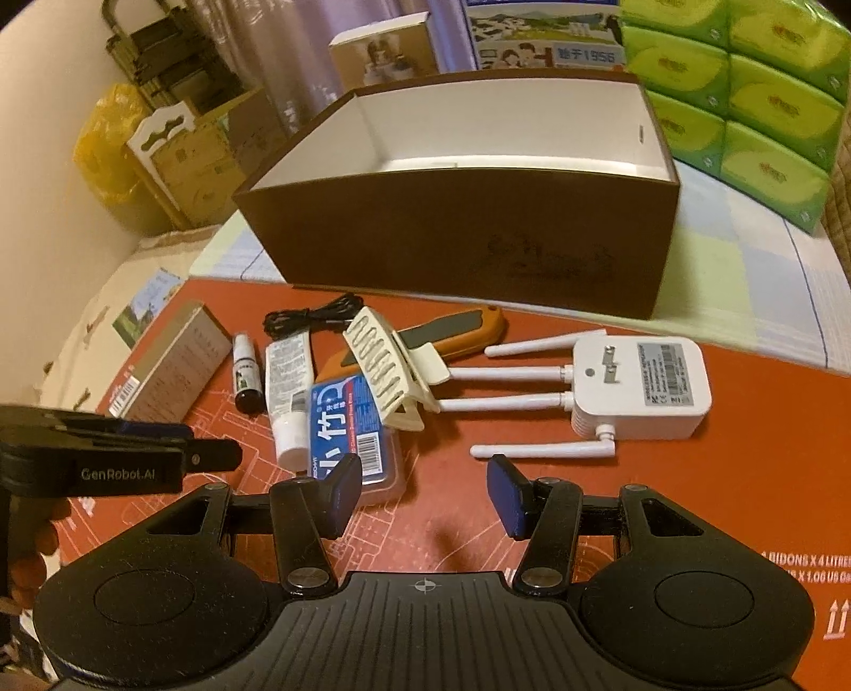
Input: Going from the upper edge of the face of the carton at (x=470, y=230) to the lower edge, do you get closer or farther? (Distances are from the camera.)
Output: Farther.
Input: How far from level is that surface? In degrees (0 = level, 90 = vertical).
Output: 89°.
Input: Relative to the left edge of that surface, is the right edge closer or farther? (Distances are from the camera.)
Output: Closer.
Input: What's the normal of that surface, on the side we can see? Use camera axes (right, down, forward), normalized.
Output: x=-0.32, y=0.81, z=-0.49
